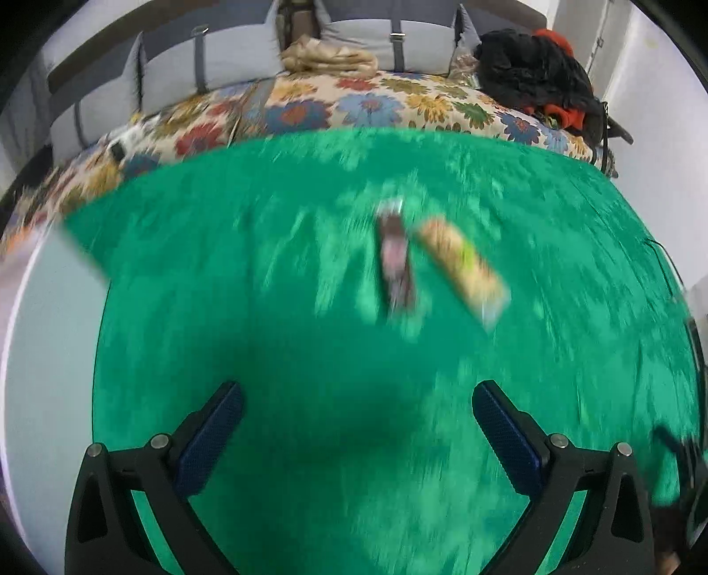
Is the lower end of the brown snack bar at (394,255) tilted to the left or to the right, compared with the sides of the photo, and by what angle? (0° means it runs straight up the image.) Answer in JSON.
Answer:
{"direction": "right", "degrees": 7}
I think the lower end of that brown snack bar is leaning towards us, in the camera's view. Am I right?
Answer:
yes
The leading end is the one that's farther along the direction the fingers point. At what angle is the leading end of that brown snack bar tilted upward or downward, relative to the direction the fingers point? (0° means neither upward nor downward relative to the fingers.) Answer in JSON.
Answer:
{"direction": "up", "degrees": 47}
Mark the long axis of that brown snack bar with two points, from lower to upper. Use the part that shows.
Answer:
(400,310) and (387,200)
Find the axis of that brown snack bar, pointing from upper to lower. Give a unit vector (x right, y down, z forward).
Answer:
x=0.01, y=0.86, z=-0.52
